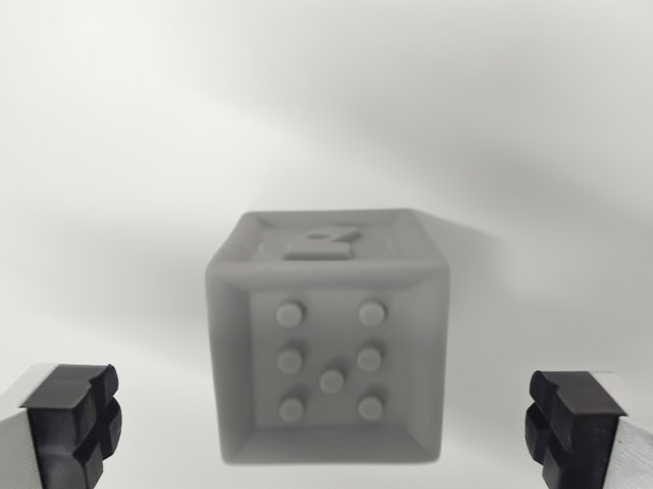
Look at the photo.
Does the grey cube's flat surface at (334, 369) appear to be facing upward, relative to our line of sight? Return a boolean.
false
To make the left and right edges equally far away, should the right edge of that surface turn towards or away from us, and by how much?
turn it towards us by 1°
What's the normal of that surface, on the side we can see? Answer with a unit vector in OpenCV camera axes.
(0.00, 0.28, -0.96)
